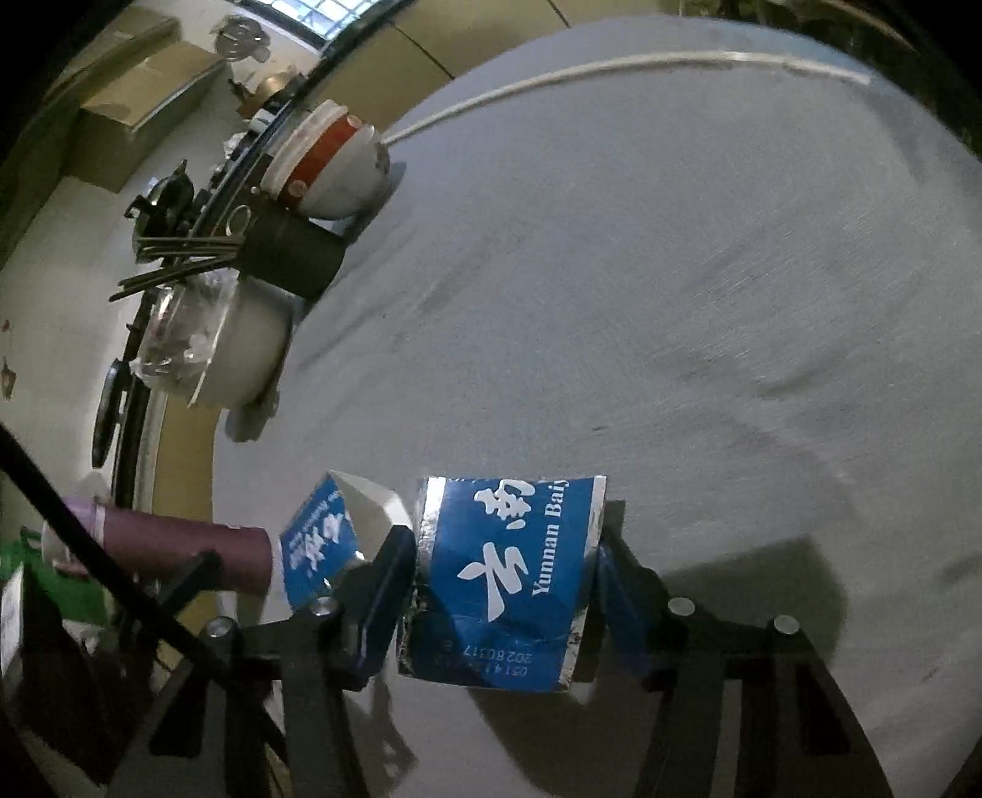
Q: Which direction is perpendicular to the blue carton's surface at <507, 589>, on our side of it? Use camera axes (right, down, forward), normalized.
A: x=-0.24, y=-0.34, z=-0.91
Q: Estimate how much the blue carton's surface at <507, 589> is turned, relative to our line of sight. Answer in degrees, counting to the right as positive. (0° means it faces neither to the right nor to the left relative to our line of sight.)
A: -12
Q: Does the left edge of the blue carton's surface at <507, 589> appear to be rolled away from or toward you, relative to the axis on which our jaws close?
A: Away.
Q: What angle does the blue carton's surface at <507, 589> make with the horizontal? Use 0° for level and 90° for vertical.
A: 21°.
